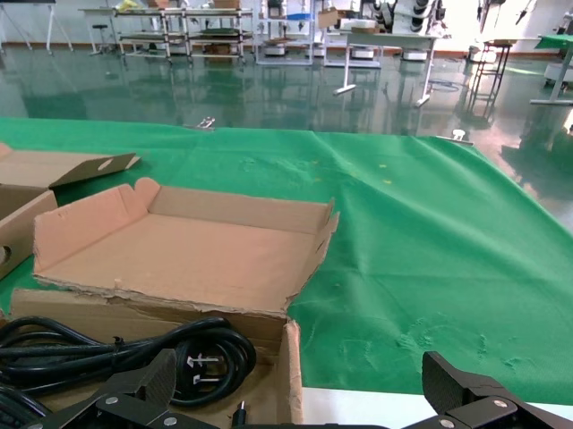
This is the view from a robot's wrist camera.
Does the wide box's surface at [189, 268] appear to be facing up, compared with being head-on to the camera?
Yes.

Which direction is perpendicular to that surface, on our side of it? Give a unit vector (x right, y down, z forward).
[0.04, -0.93, -0.36]

